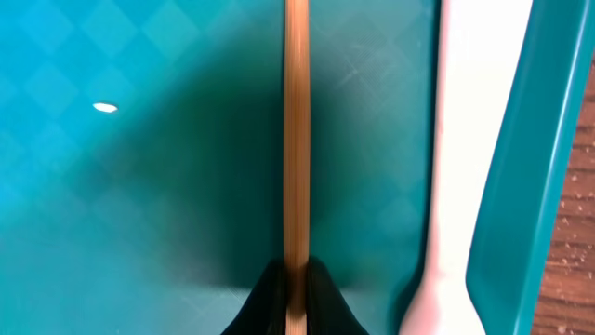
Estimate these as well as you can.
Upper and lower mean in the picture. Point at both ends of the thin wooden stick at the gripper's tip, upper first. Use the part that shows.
(x=298, y=0) and (x=295, y=334)

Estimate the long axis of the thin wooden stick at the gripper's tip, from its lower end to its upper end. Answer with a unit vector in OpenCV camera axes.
x=0.01, y=-0.99, z=-0.11

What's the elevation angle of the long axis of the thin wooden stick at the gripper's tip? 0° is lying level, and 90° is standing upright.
4°

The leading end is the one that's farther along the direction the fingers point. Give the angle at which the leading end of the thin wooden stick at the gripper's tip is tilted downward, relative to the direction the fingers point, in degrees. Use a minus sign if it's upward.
-72

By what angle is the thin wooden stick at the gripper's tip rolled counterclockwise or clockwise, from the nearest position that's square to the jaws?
0°

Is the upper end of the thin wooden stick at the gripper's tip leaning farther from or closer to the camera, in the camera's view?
Closer to the camera

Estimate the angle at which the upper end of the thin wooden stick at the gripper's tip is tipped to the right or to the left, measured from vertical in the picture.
1° to the right

